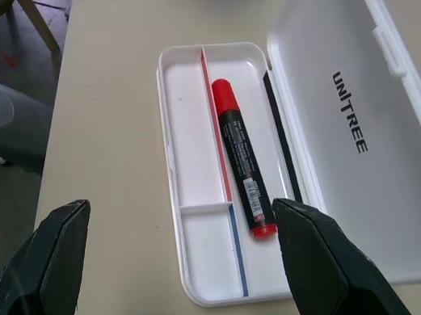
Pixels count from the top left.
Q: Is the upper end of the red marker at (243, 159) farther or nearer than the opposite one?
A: Farther.
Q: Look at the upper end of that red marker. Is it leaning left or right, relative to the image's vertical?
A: Left.
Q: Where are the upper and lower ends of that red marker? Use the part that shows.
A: (219, 79) and (266, 238)
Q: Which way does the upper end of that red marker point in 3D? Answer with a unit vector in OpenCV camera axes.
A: x=-0.23, y=-0.88, z=0.41
